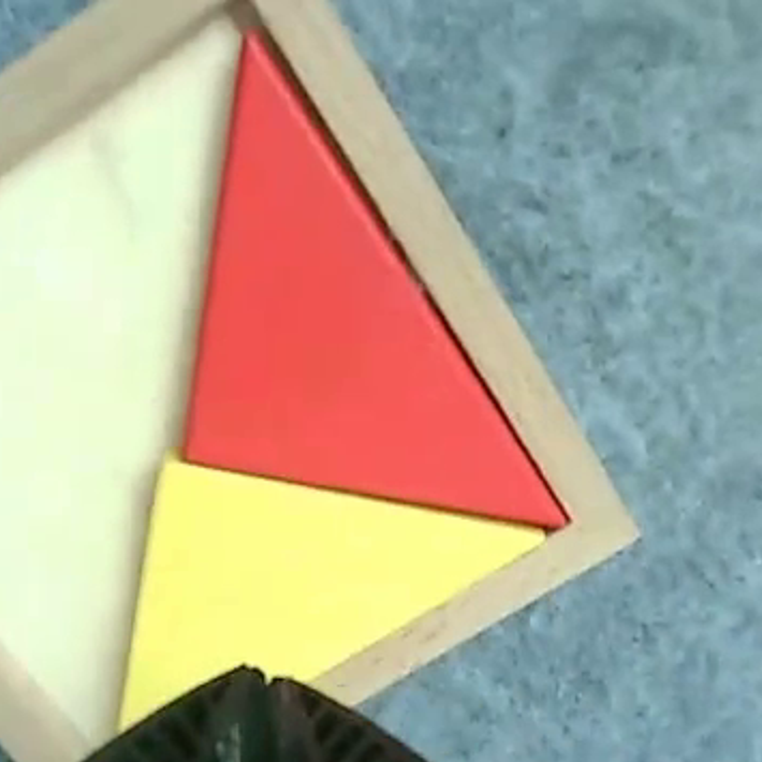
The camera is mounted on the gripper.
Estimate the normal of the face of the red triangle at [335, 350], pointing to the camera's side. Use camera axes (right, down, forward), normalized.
(0.10, 0.15, -0.98)
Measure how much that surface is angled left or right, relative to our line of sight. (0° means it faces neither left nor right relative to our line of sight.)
3° right.
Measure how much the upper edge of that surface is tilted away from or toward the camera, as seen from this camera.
7° toward.
